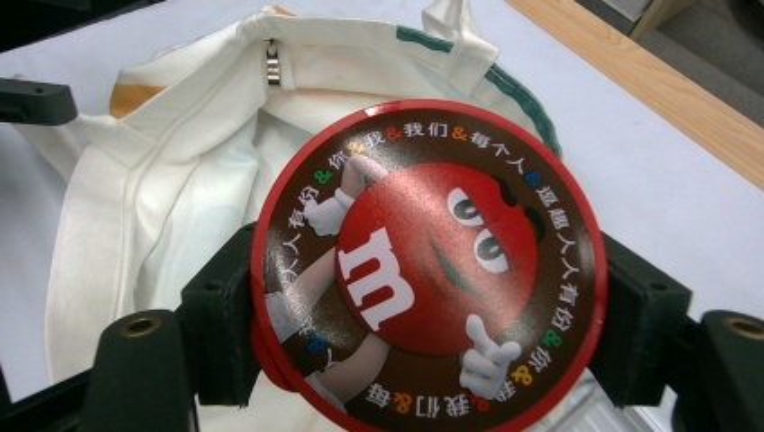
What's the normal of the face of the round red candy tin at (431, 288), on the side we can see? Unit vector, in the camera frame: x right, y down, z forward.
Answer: (0.00, -0.18, -0.98)
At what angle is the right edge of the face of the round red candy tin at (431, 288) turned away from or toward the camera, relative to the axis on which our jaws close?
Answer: 1 degree toward
